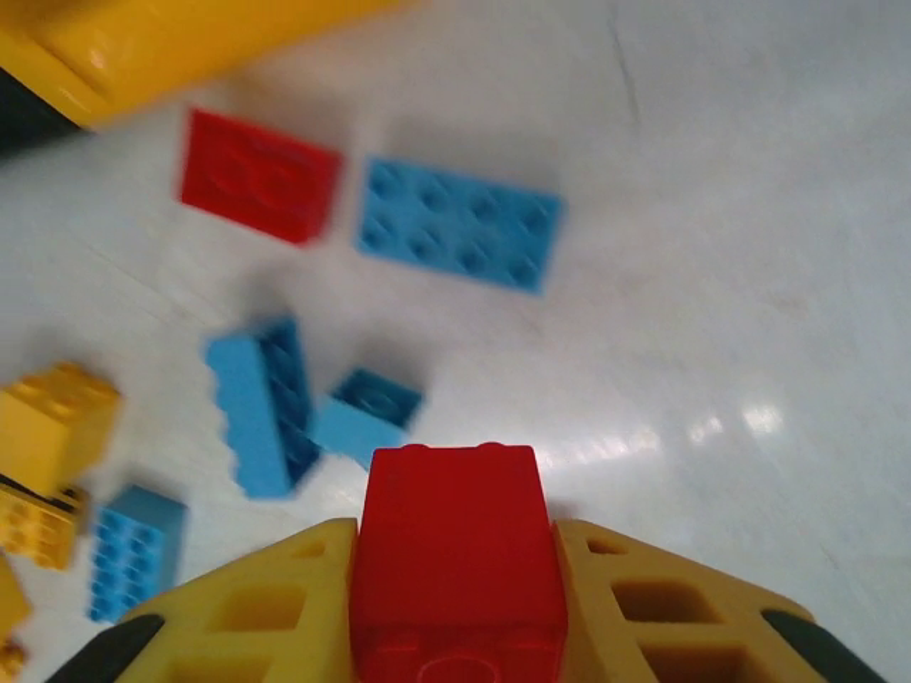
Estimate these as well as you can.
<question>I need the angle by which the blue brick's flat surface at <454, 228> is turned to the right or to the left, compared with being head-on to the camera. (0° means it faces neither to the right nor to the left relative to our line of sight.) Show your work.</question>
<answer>Normal (right, down, forward): (-0.19, 0.27, -0.95)
Result: 11° left</answer>
